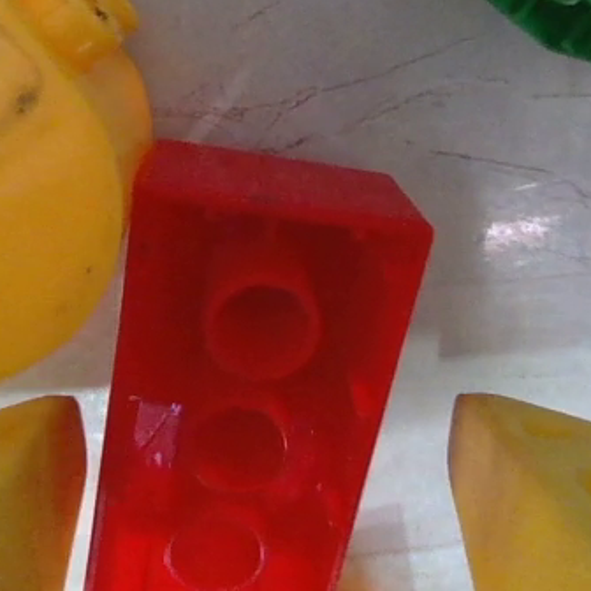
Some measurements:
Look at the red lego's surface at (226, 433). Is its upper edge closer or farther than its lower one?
Closer.
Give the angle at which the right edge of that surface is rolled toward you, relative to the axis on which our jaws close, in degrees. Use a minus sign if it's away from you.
-3
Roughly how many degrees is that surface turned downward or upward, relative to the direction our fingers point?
9° up.
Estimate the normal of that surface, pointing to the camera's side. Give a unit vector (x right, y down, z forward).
(0.11, 0.45, -0.89)
